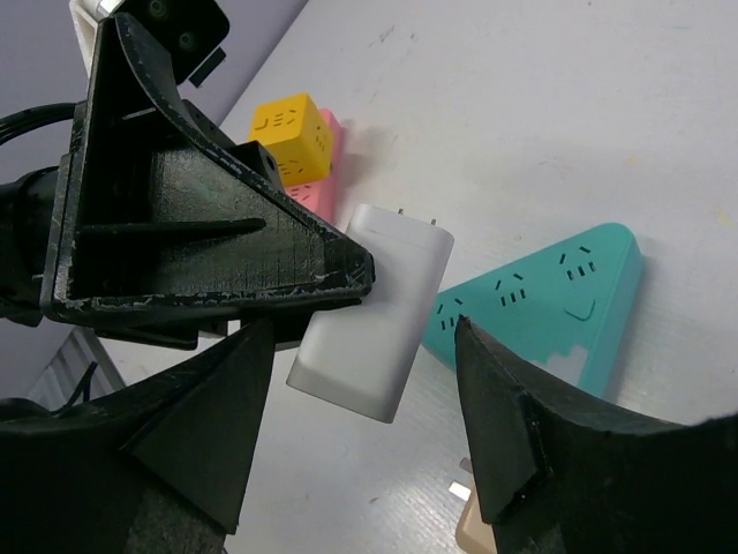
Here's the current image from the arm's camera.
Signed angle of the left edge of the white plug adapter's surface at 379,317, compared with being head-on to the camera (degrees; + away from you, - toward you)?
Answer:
0
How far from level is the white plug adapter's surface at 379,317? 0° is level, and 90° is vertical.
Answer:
35 deg
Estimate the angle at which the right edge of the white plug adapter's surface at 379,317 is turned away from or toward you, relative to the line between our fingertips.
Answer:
1 deg away from me
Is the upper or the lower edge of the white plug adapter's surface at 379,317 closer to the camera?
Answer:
the lower edge
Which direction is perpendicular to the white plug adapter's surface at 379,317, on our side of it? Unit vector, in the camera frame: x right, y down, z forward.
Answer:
(-0.02, -0.23, -0.97)
